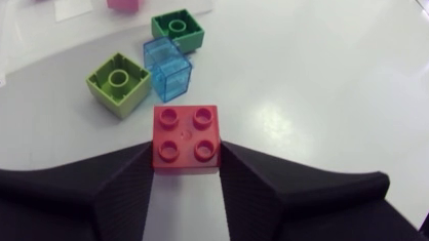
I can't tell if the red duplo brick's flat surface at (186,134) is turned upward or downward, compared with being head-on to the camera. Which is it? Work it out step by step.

Normal (right, down, forward): (0.14, -0.40, -0.90)
Result: up

